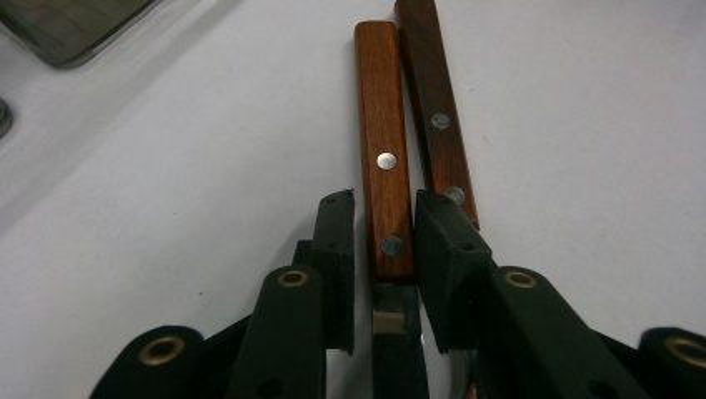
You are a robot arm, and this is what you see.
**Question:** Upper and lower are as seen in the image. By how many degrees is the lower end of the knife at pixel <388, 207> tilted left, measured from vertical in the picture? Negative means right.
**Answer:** -4

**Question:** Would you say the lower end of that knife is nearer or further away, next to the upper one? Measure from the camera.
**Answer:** Nearer.

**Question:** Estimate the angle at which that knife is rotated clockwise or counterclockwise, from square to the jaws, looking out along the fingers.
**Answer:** 2 degrees counterclockwise.

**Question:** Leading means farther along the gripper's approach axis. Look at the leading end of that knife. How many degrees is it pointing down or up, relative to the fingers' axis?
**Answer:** 50 degrees up.

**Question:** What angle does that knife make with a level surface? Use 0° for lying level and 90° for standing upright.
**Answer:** 0 degrees.

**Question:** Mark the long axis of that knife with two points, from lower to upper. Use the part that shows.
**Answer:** <402, 398> and <374, 21>

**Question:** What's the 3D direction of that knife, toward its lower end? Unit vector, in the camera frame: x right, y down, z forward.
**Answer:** [0.03, 0.92, -0.38]

